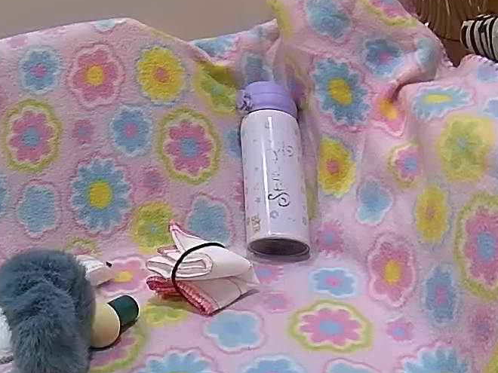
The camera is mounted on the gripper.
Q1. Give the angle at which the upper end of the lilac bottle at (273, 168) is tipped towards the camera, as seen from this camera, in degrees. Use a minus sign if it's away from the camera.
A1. -29

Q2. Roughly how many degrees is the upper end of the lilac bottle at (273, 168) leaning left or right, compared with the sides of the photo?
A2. Left by 4 degrees.

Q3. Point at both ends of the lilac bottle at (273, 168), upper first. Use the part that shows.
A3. (265, 81) and (277, 256)

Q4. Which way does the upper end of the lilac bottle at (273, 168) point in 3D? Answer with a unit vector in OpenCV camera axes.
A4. (-0.01, -0.90, 0.44)

